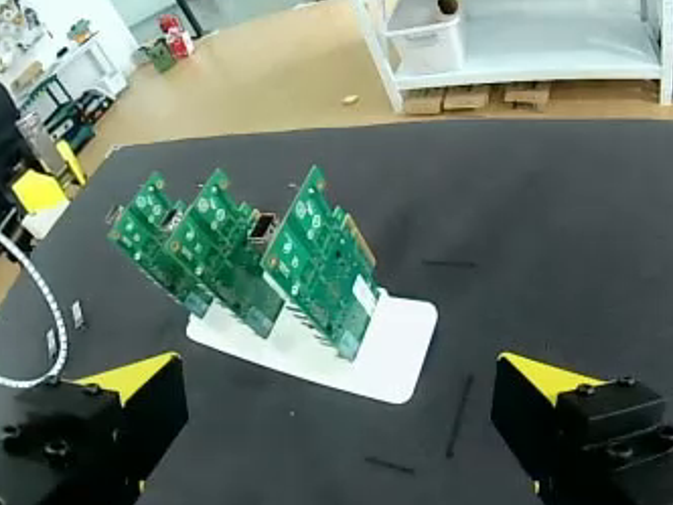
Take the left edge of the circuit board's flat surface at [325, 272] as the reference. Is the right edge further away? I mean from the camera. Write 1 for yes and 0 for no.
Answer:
1
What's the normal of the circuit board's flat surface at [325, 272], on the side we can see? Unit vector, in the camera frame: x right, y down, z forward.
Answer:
[0.85, 0.09, -0.52]
